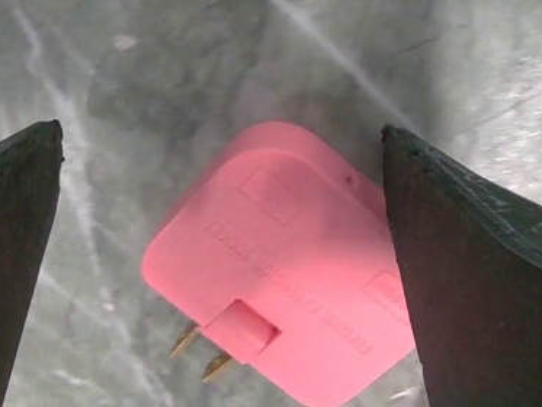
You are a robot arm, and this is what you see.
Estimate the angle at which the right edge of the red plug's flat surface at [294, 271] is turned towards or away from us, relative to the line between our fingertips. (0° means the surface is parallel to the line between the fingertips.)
7 degrees towards

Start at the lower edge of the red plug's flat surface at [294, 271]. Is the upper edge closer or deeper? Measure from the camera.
closer

